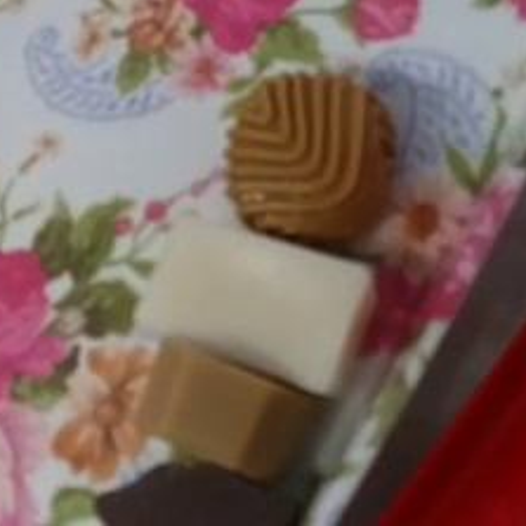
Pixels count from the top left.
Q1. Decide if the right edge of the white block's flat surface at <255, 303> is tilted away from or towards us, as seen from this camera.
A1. Towards

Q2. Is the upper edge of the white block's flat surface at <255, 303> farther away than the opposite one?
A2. Yes

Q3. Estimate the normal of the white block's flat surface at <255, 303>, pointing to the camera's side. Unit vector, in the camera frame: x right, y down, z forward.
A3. (-0.35, -0.29, -0.89)

